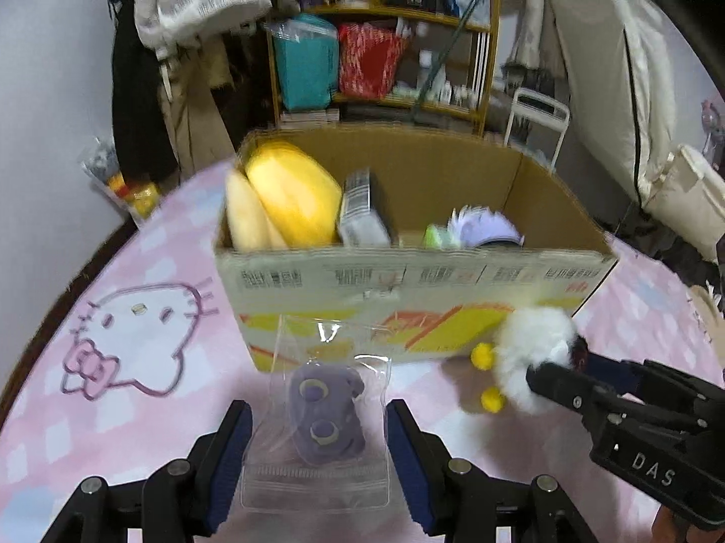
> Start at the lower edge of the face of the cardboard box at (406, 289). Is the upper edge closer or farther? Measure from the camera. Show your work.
Normal (right, down, forward): [0.15, 0.72, -0.68]
Result: Closer
